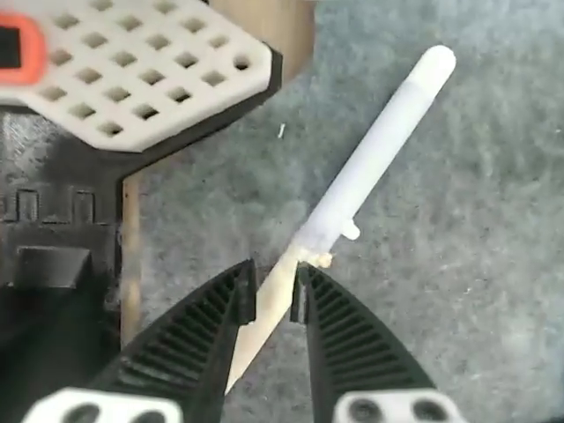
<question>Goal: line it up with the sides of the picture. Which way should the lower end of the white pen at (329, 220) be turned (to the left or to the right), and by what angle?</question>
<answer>turn it 35 degrees right</answer>
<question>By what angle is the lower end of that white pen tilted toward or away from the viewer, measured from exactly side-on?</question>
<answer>2 degrees away</answer>
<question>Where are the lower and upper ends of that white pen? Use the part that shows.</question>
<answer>(215, 386) and (448, 48)</answer>
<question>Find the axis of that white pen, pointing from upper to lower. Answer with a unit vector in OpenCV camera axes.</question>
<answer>[-0.56, 0.83, 0.07]</answer>
